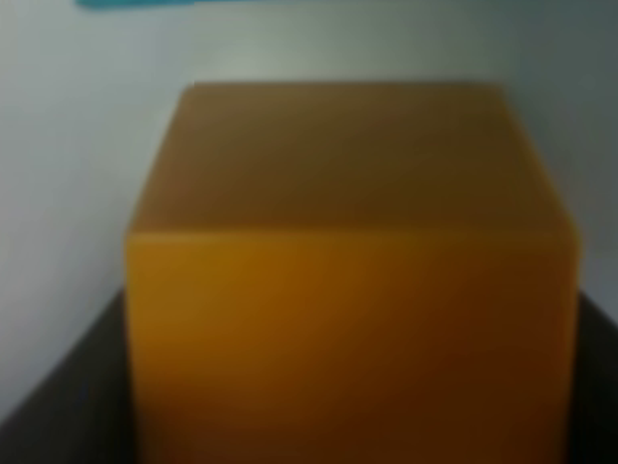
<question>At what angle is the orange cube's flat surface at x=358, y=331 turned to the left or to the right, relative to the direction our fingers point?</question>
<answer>Left by 1°</answer>
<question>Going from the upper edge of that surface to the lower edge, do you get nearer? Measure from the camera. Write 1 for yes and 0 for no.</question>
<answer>0</answer>
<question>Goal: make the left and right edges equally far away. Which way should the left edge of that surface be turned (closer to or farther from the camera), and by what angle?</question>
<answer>Turn it farther from the camera by 5°</answer>
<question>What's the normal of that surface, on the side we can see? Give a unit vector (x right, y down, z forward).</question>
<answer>x=0.02, y=0.40, z=-0.91</answer>
